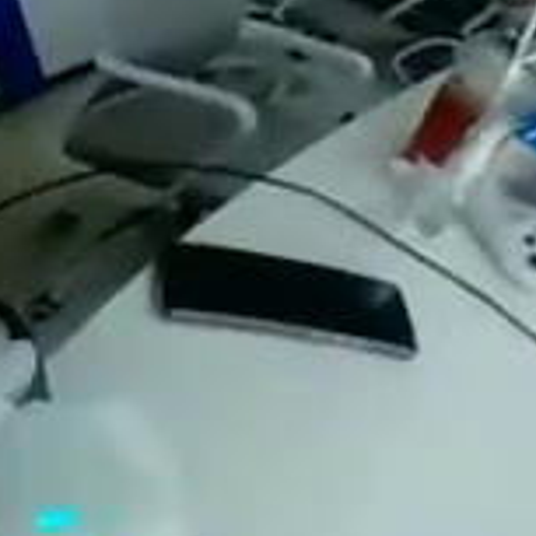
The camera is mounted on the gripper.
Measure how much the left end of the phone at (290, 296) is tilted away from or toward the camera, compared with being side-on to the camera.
16° toward
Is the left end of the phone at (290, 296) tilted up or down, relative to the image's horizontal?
Up
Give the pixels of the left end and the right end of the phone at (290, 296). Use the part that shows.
(155, 272) and (422, 330)
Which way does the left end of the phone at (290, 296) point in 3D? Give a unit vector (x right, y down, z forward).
x=-0.95, y=-0.24, z=-0.22
